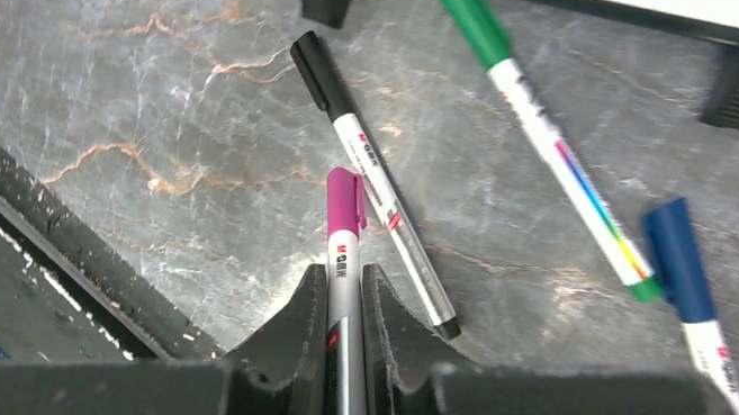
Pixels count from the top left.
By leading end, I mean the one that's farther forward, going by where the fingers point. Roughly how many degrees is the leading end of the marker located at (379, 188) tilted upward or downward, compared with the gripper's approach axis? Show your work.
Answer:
Ends: upper (301, 35); lower (455, 337)
Axis, lower to upper (right, down, forward): (-0.45, -0.89, 0.12)
Fingers: (-0.02, -0.76, 0.65)
Result: Upward by 32°
